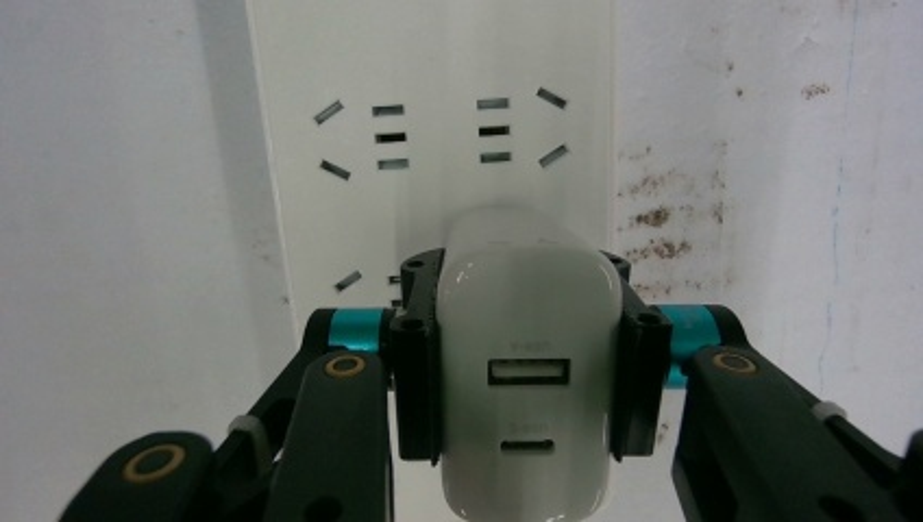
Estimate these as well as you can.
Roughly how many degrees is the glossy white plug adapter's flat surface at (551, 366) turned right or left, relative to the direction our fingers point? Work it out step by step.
Normal (right, down, forward): x=0.03, y=0.22, z=-0.98
Fingers: x=-0.01, y=-0.31, z=0.95
Result: 1 deg right.
